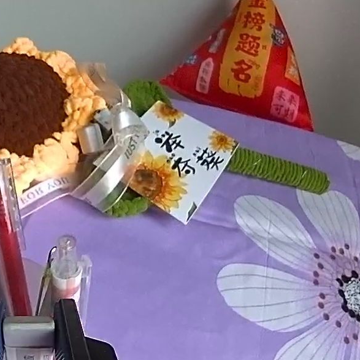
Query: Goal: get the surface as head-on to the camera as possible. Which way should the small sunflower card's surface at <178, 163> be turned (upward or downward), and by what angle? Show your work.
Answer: Normal (right, down, forward): x=0.22, y=-0.62, z=-0.75
Result: turn it down by 42 deg
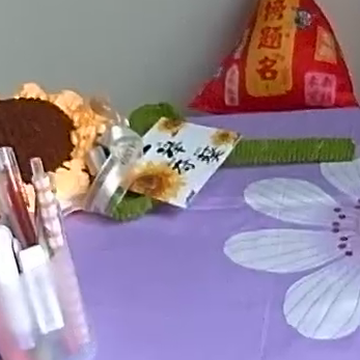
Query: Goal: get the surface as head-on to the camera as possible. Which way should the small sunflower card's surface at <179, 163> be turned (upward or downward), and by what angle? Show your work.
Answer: Normal (right, down, forward): x=-0.12, y=-0.77, z=-0.63
Result: turn it down by 52 deg
